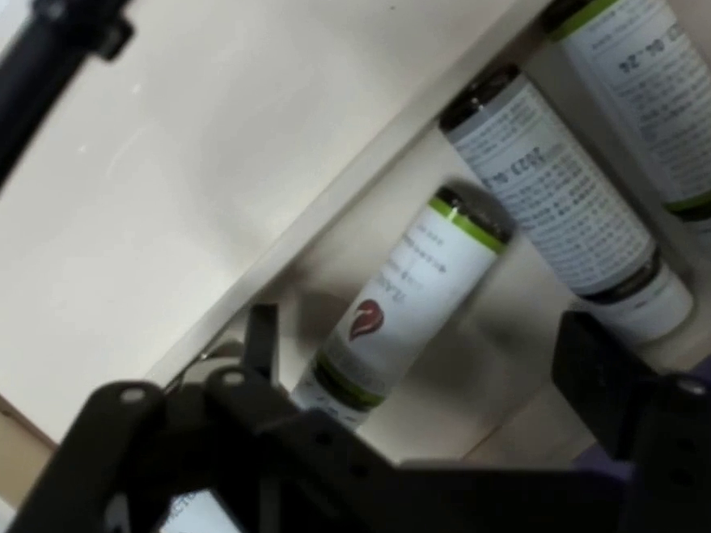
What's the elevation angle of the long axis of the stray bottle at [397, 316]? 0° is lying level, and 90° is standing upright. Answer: 4°
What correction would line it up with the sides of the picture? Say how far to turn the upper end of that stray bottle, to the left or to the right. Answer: Turn it 39° left
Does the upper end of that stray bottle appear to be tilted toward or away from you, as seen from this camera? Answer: Toward
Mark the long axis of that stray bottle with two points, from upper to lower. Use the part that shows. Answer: [480, 211] and [314, 419]
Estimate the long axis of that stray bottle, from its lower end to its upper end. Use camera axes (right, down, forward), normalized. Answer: x=0.60, y=-0.79, z=-0.14
